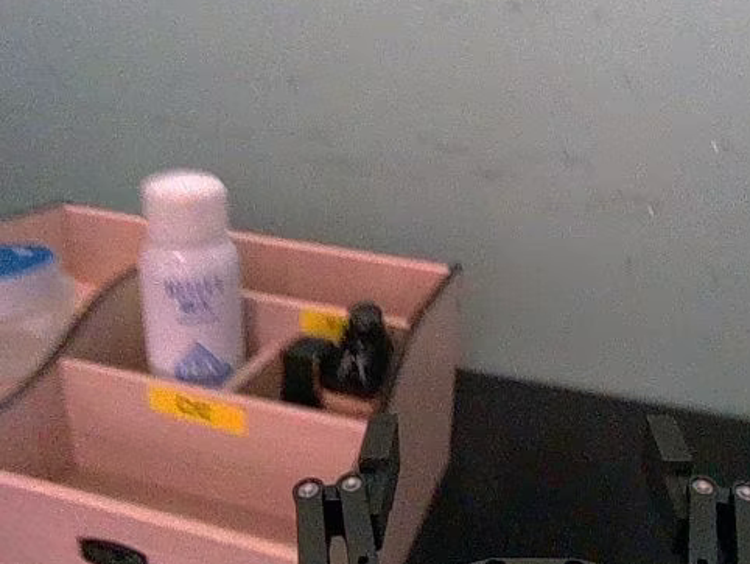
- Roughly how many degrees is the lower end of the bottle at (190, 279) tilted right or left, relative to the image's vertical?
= 3 degrees right
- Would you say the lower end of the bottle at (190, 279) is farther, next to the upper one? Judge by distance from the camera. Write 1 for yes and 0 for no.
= 1
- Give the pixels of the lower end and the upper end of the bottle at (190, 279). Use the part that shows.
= (197, 390) and (184, 170)
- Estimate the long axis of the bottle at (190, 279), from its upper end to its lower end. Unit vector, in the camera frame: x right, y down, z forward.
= (-0.01, 0.95, 0.33)
